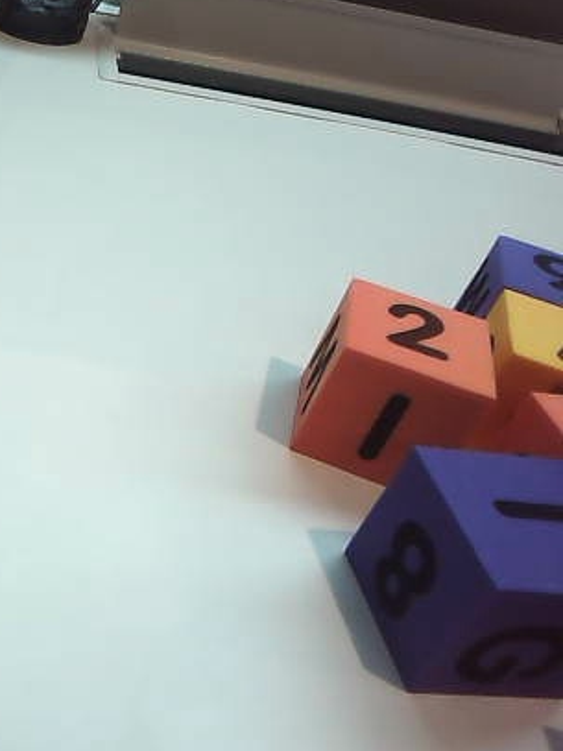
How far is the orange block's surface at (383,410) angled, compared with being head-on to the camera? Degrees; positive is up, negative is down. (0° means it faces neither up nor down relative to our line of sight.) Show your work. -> Normal (right, down, forward): [-0.13, 0.55, -0.82]
Result: -36
